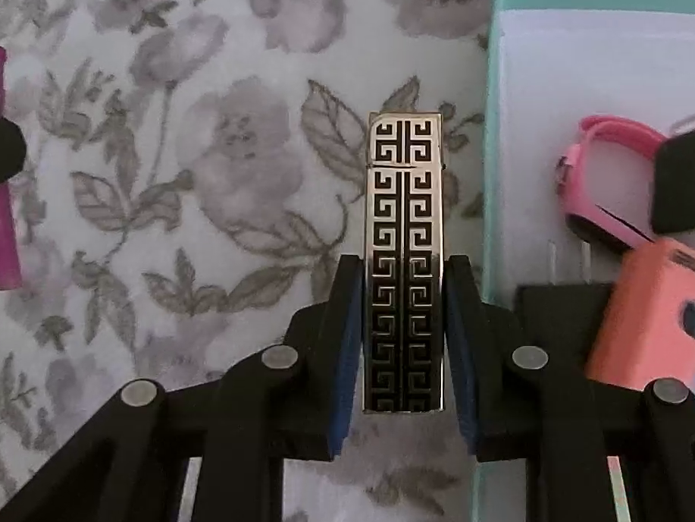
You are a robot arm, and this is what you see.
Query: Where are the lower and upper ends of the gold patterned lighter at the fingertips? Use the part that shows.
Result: (401, 412) and (405, 112)
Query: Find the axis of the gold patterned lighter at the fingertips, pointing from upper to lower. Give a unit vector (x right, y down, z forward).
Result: (-0.03, 1.00, 0.00)
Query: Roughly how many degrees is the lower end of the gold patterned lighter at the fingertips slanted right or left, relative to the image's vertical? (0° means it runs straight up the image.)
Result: 1 deg left.
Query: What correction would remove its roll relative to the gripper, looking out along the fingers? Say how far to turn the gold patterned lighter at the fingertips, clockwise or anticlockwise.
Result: Turn it 1 deg anticlockwise.
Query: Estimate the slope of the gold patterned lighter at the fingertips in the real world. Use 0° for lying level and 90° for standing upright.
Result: 4 deg.
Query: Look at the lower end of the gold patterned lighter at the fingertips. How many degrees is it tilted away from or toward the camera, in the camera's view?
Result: 0 deg.
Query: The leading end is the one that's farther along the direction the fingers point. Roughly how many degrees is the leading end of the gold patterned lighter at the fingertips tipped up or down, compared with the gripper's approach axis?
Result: 61 deg up.
